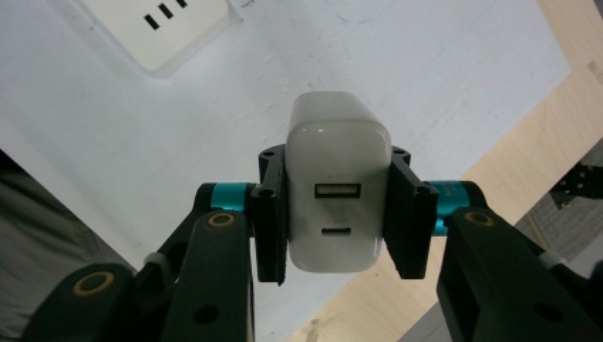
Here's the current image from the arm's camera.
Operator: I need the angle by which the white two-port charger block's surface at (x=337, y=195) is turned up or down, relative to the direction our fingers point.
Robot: down by 1°
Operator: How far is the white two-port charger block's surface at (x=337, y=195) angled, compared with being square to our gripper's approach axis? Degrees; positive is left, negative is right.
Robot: -1
